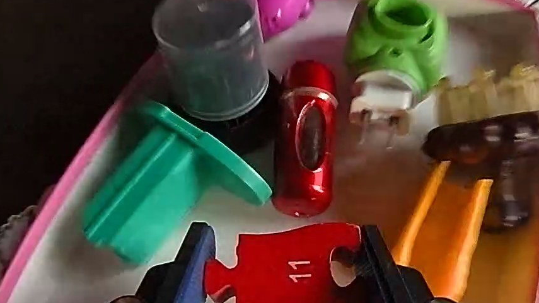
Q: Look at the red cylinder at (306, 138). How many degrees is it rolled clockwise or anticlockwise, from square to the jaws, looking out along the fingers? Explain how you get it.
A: Ends: upper (310, 60); lower (302, 216)
Axis, lower to upper (right, down, forward): [0.09, -0.90, 0.42]
Fingers: [0.03, -0.31, 0.95]
Result: clockwise by 5°
